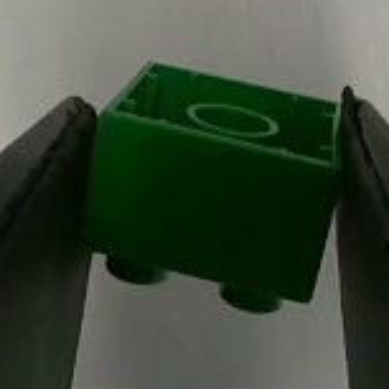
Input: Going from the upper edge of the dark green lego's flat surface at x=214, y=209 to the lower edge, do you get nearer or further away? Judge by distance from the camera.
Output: further away
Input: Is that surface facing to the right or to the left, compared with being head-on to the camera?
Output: left
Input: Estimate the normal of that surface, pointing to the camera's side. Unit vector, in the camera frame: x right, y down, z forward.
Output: (-0.23, 0.35, -0.91)
